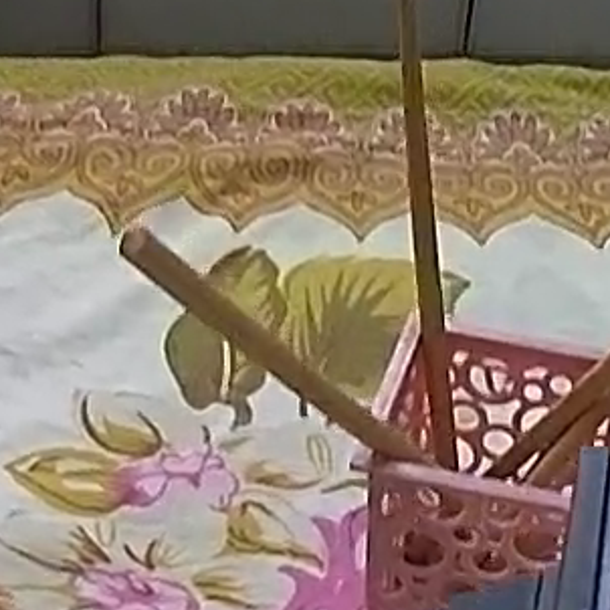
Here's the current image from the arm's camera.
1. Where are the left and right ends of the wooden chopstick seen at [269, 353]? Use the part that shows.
[124, 232] and [419, 469]
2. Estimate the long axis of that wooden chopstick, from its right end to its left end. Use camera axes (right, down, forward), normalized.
x=-0.54, y=-0.47, z=-0.70
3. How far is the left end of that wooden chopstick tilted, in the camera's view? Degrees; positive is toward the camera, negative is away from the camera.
46
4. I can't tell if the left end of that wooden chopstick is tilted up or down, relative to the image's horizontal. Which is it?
up
